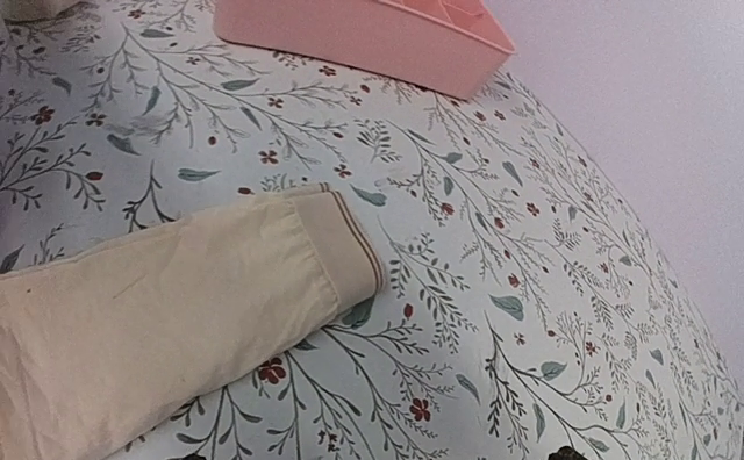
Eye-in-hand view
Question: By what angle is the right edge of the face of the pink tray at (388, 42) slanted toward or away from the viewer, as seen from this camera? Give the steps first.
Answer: Normal (right, down, forward): (0.07, 0.89, -0.45)
Result: away by 7°

